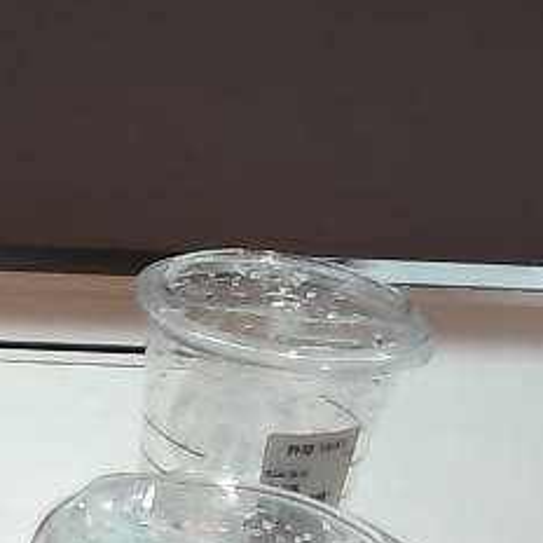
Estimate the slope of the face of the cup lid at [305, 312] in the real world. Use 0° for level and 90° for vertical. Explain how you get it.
Normal (right, down, forward): [0.22, -0.89, -0.40]
Up: [0.18, -0.94, -0.30]
Result: 6°
